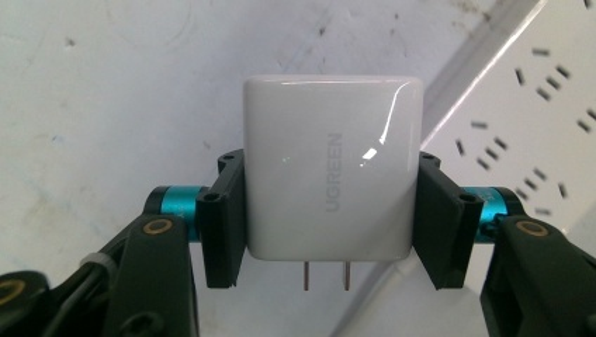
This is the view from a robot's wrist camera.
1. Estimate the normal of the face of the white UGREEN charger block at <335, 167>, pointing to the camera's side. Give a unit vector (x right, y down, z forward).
x=-0.02, y=0.16, z=-0.99
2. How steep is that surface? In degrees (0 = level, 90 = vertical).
2°
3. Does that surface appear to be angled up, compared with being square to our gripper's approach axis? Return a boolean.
true
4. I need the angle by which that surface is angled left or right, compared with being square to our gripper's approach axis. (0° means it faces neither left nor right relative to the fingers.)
left by 1°
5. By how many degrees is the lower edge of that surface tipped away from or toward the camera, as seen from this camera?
away from the camera by 9°
